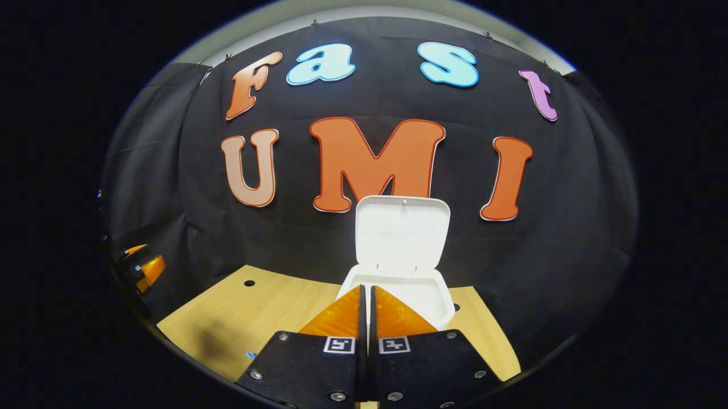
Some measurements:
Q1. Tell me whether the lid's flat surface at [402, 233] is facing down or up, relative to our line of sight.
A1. Down.

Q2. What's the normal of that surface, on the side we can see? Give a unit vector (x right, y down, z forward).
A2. [-0.20, 0.24, -0.95]

